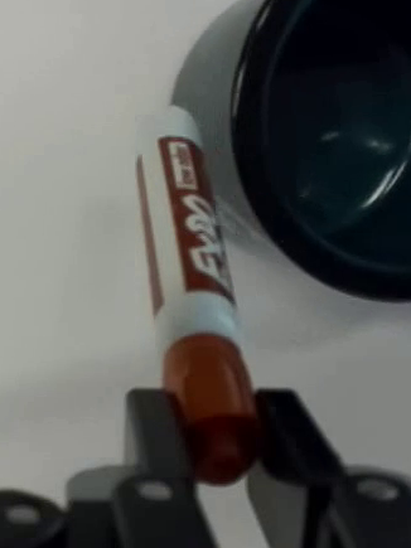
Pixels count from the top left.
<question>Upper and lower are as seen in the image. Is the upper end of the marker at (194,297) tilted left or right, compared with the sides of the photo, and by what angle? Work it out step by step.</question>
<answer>Ends: upper (164,108); lower (223,483)
Result: left by 9 degrees</answer>
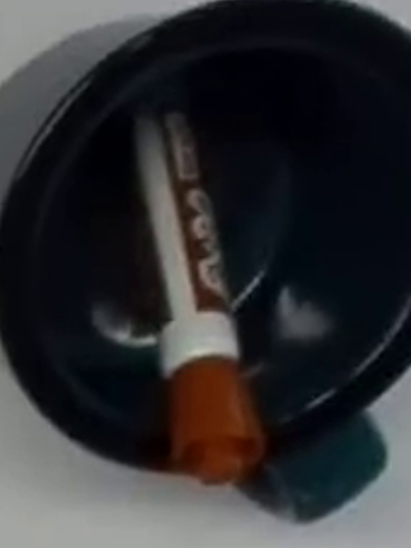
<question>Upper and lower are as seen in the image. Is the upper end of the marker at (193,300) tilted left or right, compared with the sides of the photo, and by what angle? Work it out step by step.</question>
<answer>Ends: upper (165,106); lower (219,487)
Result: left by 8 degrees</answer>
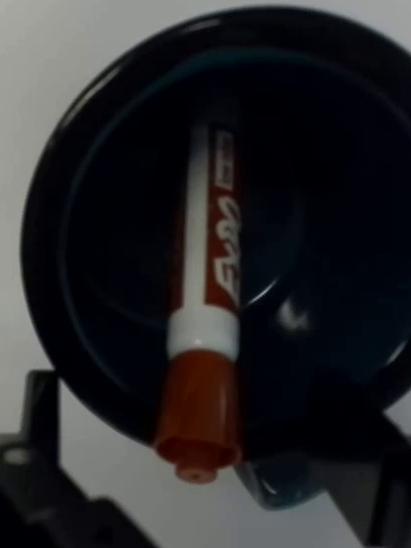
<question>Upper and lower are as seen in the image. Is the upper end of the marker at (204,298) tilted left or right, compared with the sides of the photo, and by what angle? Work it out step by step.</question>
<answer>Ends: upper (212,107); lower (197,483)
Result: right by 2 degrees</answer>
